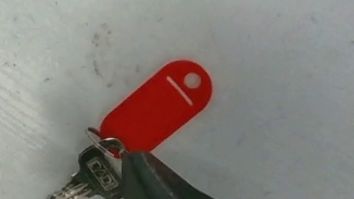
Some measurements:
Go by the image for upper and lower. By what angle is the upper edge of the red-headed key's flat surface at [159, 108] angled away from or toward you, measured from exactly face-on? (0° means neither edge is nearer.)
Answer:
Toward me by 12 degrees
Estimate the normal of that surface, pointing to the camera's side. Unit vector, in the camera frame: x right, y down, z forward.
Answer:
[0.09, 0.18, -0.98]
